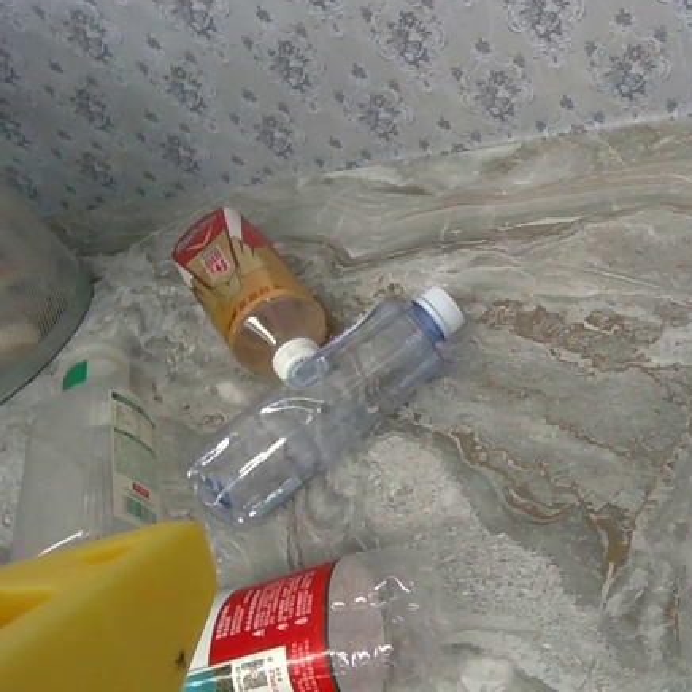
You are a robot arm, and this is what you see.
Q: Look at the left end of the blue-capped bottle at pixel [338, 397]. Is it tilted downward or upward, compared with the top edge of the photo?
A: Downward.
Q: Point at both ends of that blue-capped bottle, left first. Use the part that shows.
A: [205, 507] and [454, 301]
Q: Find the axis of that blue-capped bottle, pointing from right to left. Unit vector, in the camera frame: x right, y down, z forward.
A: x=-0.77, y=0.64, z=-0.04
